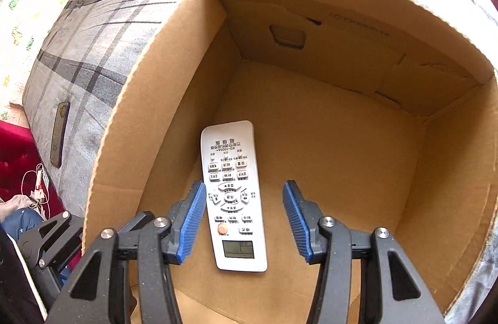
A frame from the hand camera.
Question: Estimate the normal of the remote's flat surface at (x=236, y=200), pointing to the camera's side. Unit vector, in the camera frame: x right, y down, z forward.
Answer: x=-0.25, y=0.01, z=-0.97

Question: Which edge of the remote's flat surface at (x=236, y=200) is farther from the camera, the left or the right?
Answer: left

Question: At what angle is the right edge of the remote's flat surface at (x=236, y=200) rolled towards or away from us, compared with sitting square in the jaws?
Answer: 16 degrees towards

